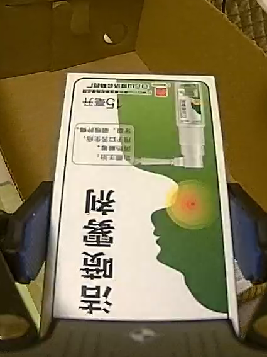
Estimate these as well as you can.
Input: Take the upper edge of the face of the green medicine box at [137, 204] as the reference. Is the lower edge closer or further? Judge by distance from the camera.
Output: Closer.
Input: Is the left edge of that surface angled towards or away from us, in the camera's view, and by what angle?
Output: Towards by 2 deg.
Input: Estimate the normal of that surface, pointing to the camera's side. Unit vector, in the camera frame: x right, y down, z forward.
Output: [0.03, -0.48, -0.87]
